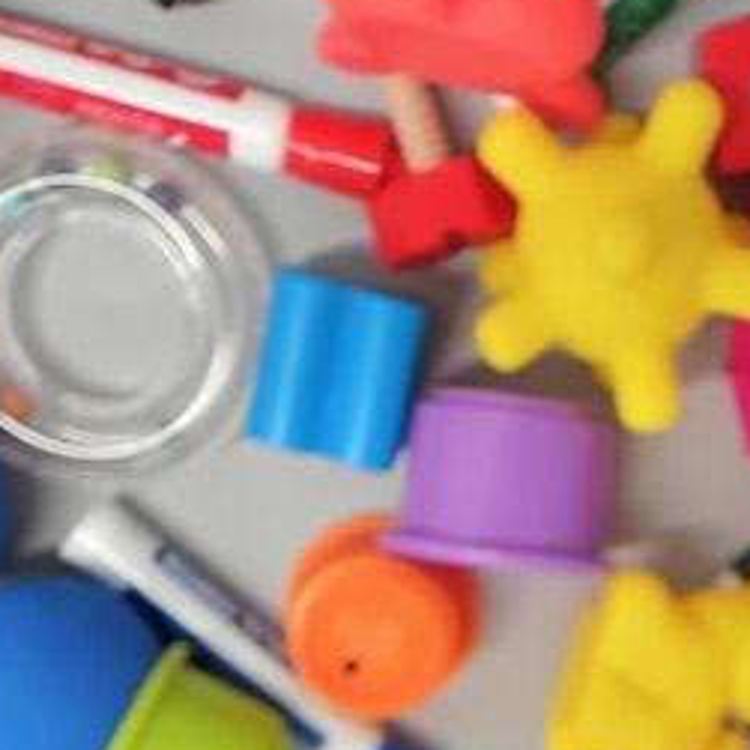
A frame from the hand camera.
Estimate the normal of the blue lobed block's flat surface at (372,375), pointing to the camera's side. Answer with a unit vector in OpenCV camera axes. (-0.02, 0.02, -1.00)
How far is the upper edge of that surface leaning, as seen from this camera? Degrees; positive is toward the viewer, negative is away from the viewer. 1
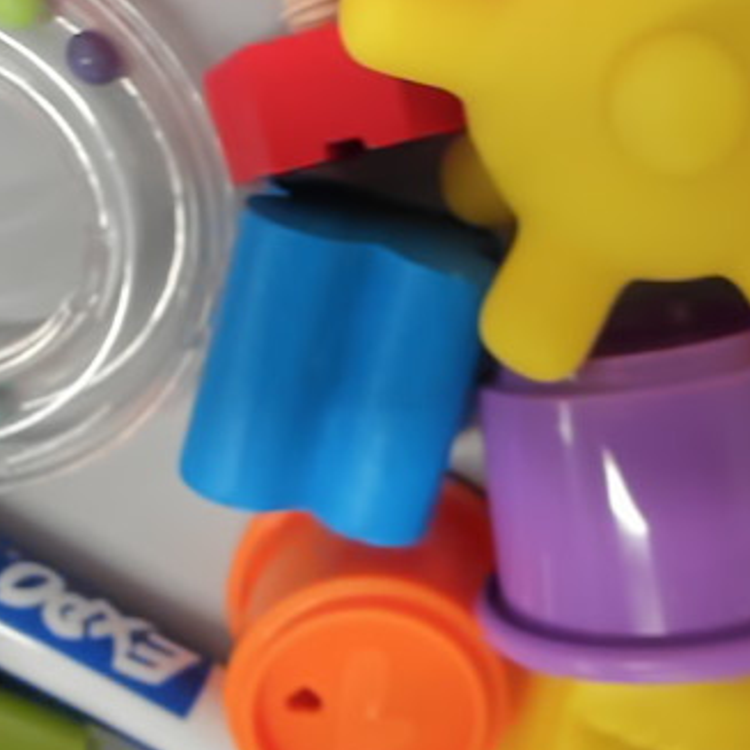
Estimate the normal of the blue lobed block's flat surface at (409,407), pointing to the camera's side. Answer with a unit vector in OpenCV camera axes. (-0.09, 0.30, -0.95)
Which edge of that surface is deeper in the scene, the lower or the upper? lower
